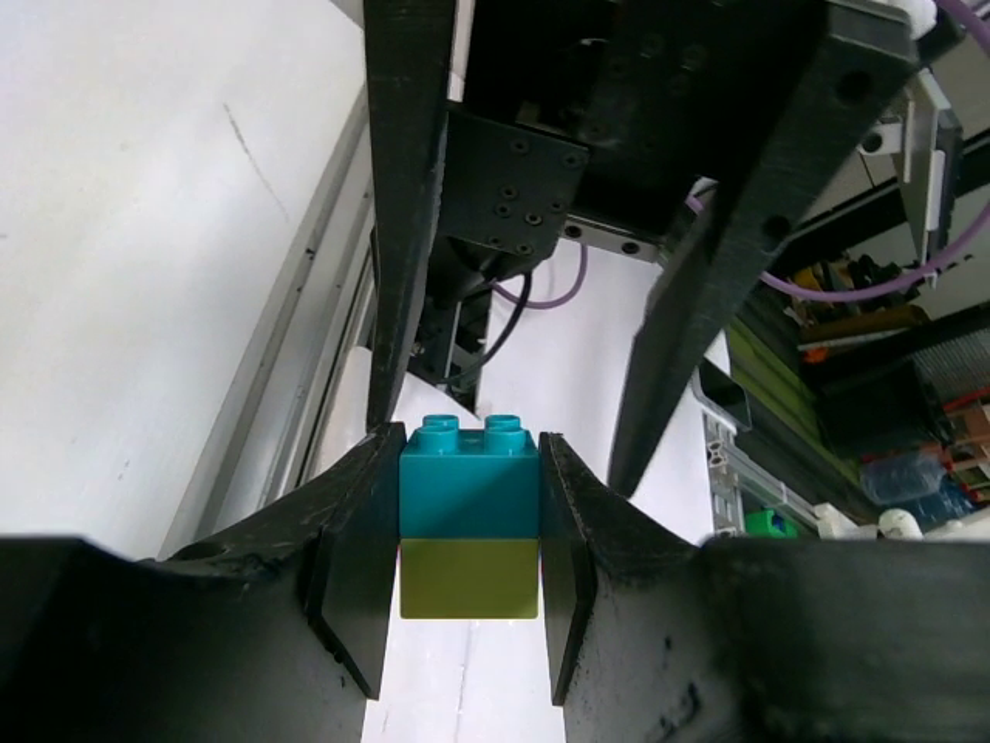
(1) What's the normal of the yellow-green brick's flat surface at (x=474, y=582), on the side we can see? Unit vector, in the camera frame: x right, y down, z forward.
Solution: x=-0.01, y=0.17, z=-0.99
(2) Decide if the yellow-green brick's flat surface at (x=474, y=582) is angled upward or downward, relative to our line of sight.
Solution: down
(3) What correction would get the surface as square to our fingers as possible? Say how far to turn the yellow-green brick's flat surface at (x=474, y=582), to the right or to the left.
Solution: 0 deg
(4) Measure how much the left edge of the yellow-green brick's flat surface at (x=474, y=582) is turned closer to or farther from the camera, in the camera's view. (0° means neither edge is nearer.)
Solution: 2 deg farther
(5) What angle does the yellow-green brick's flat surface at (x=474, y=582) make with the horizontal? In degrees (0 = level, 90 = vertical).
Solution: 56 deg
